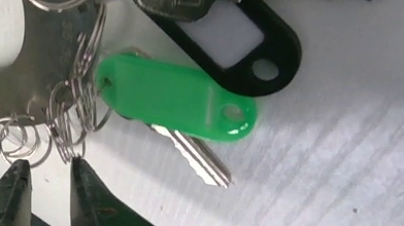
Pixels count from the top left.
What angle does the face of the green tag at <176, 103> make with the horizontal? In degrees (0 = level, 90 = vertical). 11 degrees.
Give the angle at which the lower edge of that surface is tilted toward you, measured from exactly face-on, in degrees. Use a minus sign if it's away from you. -28
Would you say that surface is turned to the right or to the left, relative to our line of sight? Left.
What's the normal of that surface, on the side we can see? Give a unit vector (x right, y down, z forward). (-0.32, 0.46, -0.83)
